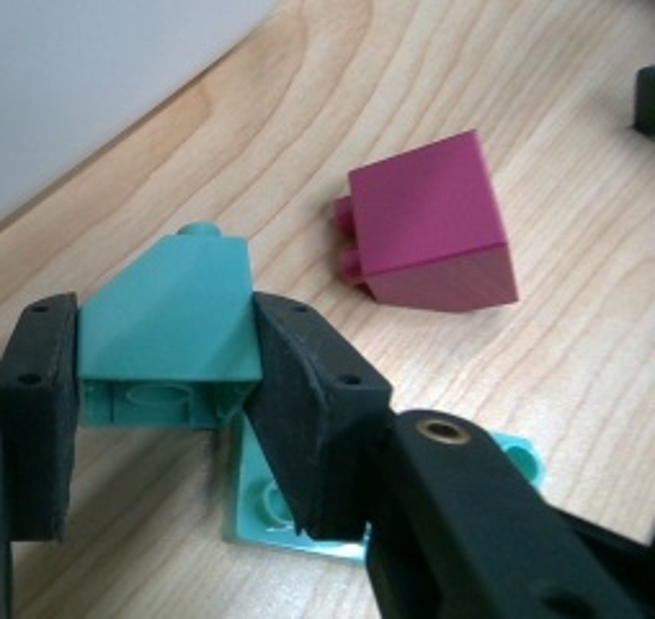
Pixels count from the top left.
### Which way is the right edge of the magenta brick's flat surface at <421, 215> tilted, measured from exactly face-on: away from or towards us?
Towards us.

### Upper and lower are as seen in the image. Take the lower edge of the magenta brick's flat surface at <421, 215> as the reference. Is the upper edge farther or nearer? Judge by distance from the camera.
Farther.

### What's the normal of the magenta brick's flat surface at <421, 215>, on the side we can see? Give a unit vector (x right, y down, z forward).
x=-0.31, y=-0.34, z=-0.89

